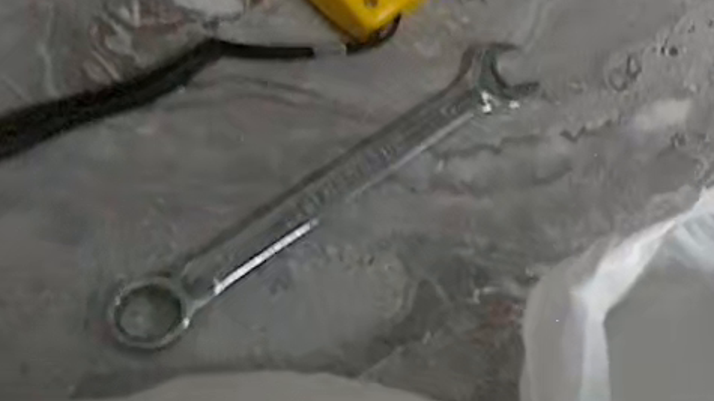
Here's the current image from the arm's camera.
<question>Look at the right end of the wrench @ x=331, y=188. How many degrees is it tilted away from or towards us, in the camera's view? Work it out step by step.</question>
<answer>Ends: right x=517, y=59; left x=112, y=340
Axis, left to right (right, down, forward): (0.74, -0.57, 0.36)
Result: away by 21 degrees</answer>
